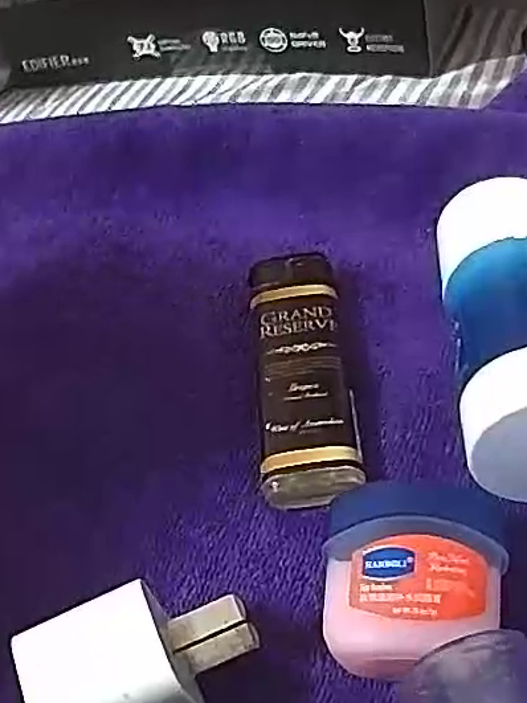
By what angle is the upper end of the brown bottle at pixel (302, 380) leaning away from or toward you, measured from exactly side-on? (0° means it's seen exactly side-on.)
away by 45 deg
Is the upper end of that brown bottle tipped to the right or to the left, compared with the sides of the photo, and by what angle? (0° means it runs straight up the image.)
left by 5 deg
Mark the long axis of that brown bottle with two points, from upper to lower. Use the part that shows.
(290, 254) and (314, 507)
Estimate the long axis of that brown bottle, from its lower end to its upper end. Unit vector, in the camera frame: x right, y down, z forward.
[-0.04, -0.70, 0.71]
